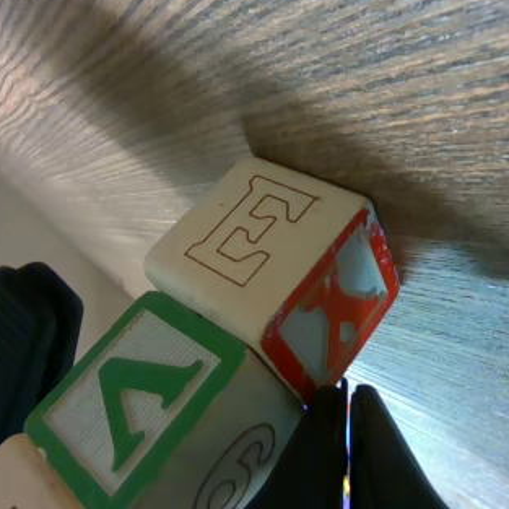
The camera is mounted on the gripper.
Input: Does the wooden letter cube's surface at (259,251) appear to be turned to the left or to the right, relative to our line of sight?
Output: To the left.
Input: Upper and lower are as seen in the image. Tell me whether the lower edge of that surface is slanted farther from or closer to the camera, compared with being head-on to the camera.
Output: Closer to the camera.
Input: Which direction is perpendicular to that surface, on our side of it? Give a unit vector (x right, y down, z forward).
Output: x=-0.37, y=-0.56, z=-0.74
